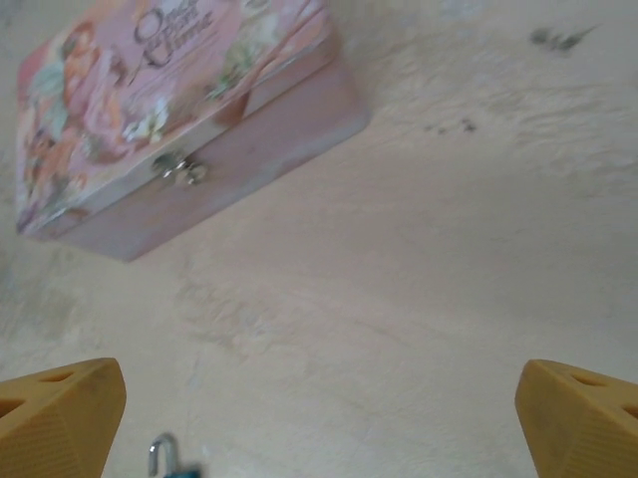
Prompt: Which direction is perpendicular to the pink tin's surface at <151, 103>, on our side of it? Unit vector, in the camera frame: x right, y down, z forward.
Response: [-0.38, -0.28, -0.88]

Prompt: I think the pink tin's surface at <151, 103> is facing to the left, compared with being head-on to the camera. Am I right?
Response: Yes

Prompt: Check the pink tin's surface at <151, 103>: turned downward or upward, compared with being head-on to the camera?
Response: Up

